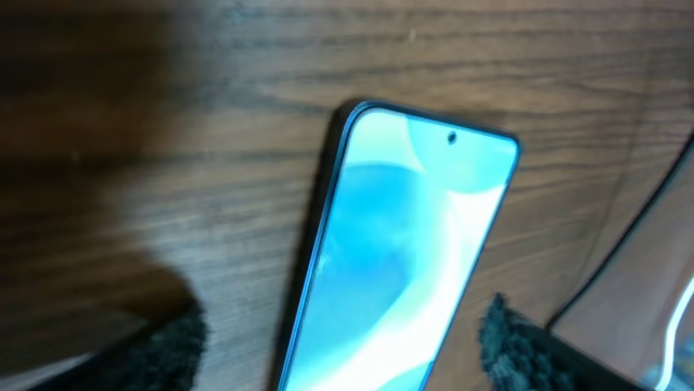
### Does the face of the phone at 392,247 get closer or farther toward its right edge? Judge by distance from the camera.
farther

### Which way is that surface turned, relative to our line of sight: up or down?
down

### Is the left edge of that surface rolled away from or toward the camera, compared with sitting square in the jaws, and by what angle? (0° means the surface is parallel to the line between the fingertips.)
toward by 28°

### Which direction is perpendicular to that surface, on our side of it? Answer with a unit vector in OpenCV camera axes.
x=0.47, y=0.39, z=-0.79

